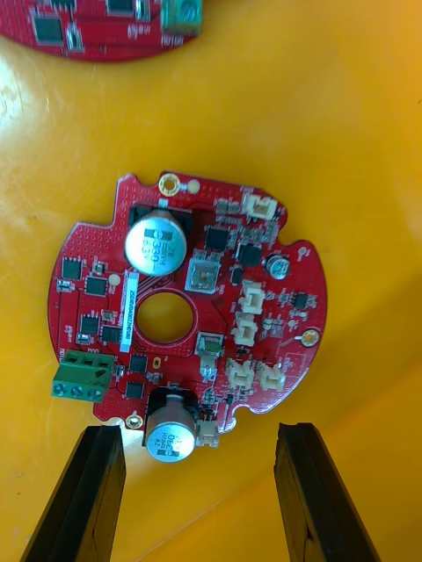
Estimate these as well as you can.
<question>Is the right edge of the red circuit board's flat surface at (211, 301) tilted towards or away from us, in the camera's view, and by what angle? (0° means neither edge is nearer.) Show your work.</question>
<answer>Normal (right, down, forward): (0.09, 0.33, -0.94)
Result: 6 deg away from us</answer>
